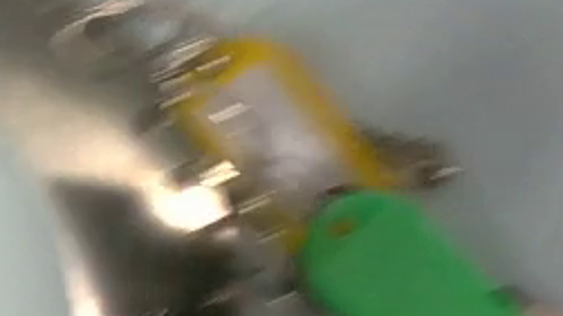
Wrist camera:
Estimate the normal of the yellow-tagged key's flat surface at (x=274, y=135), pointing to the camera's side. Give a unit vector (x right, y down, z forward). (-0.03, 0.00, -1.00)
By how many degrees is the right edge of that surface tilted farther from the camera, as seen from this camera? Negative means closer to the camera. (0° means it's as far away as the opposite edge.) -2
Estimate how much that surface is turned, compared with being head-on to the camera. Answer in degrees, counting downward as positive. -1
